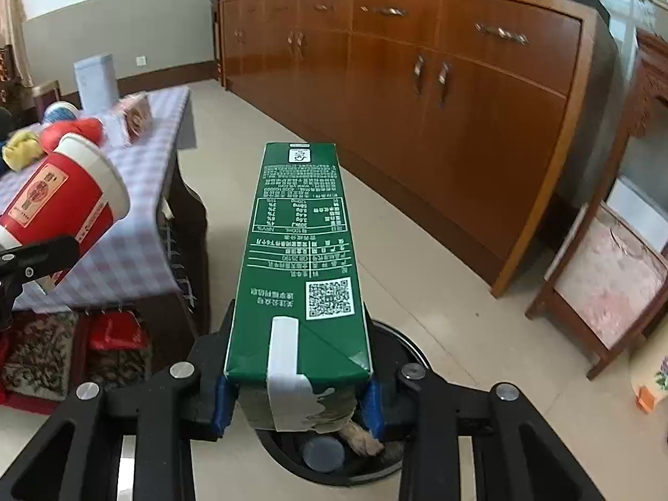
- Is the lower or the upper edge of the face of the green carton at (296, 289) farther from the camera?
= Upper.
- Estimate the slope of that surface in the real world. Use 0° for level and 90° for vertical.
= 7 deg.
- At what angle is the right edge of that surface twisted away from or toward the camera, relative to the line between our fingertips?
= Toward by 1 deg.
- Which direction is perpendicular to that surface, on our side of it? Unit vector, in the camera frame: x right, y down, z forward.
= x=0.07, y=-0.66, z=-0.75
